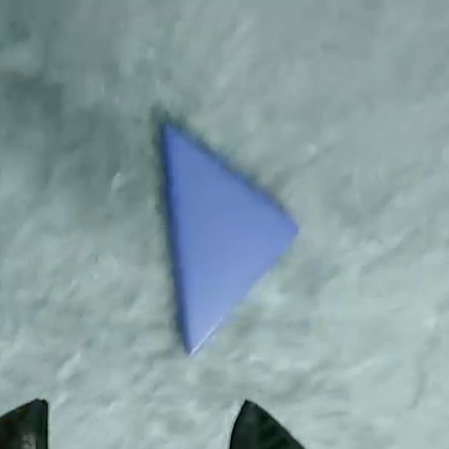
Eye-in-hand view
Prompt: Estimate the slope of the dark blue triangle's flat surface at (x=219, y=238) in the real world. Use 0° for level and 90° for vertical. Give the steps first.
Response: Normal (right, down, forward): [0.20, 0.16, -0.97]
Up: [0.23, 0.16, -0.96]
Result: 2°

